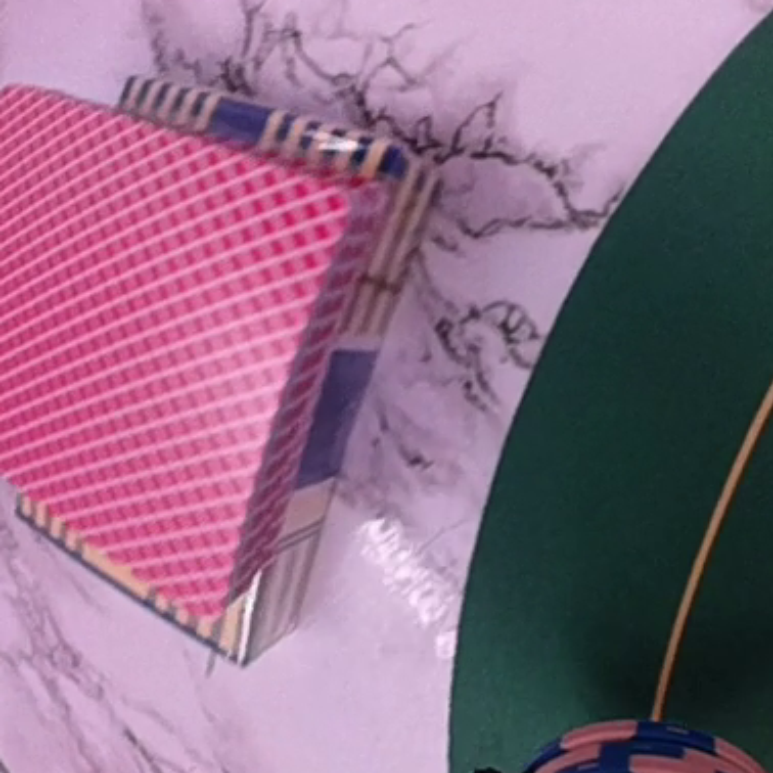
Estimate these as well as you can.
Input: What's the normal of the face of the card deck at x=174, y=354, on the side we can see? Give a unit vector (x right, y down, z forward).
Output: [-0.37, 0.02, -0.93]
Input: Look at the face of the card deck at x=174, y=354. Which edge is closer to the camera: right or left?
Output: Right.
